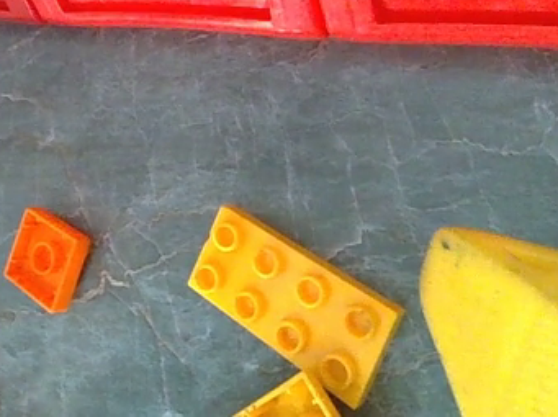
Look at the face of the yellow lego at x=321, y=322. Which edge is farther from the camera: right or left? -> Left.
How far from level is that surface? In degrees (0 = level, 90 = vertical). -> 2 degrees.
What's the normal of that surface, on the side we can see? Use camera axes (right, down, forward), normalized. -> x=-0.38, y=0.01, z=-0.93
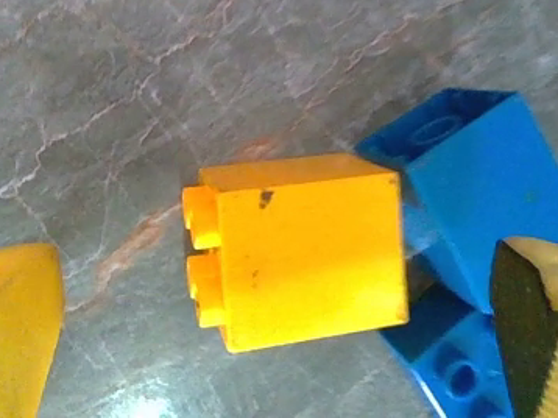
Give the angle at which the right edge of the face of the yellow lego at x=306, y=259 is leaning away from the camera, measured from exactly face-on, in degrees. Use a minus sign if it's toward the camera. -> 18
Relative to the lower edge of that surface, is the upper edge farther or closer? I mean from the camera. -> Closer.
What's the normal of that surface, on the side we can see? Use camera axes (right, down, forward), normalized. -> x=0.25, y=0.22, z=-0.94
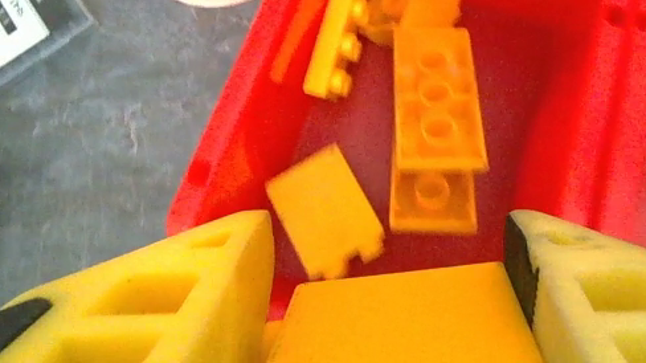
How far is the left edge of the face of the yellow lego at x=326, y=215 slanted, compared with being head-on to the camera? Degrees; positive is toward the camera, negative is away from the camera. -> -7
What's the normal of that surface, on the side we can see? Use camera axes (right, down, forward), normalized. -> x=-0.12, y=-0.04, z=-0.99
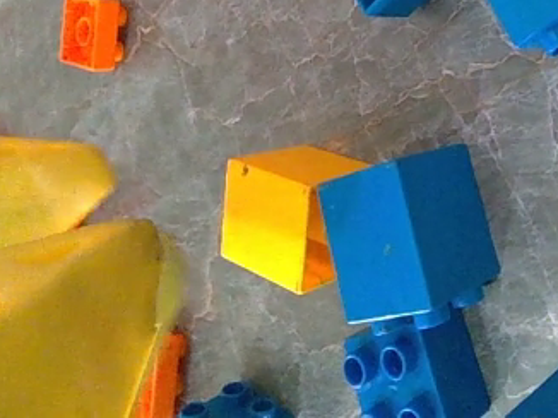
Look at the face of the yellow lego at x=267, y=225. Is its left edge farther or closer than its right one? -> Farther.
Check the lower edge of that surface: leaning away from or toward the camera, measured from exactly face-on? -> Away.
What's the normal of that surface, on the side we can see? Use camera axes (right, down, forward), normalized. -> x=-0.77, y=0.19, z=-0.60
